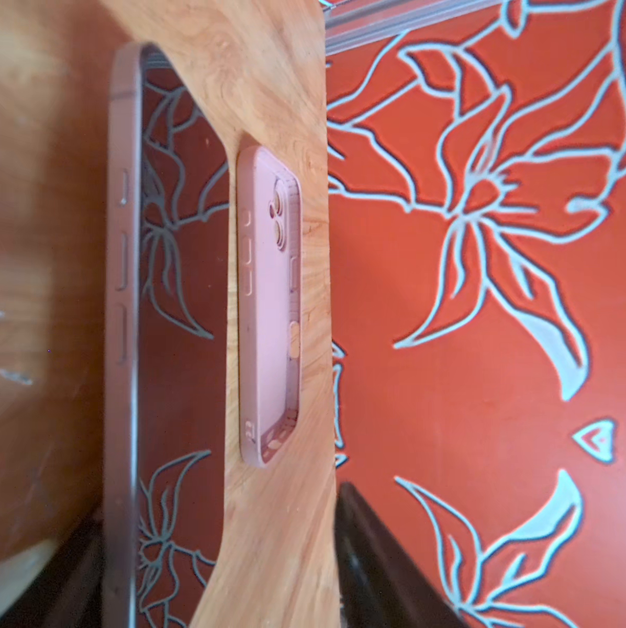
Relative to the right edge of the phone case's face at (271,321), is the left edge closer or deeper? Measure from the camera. closer
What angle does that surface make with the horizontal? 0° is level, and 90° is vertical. 2 degrees
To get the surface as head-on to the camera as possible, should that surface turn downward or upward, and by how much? 0 degrees
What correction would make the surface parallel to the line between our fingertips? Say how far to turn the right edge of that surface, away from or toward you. turn it toward me by 60 degrees
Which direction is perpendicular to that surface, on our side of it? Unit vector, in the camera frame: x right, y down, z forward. (0.97, -0.01, -0.26)
